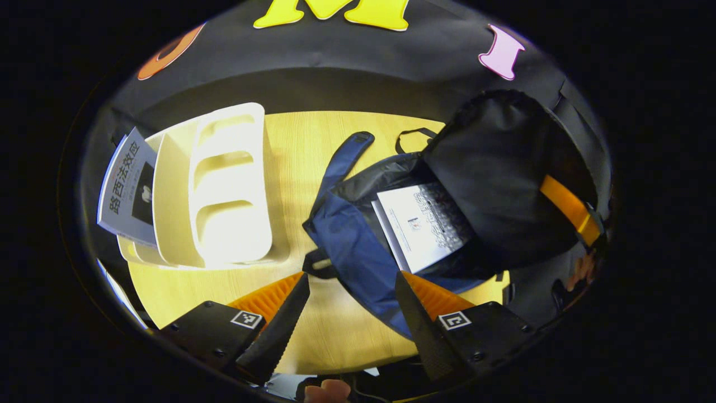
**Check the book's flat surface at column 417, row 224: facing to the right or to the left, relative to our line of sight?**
right

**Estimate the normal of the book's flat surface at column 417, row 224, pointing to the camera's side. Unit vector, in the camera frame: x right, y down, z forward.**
x=0.20, y=-0.35, z=-0.91

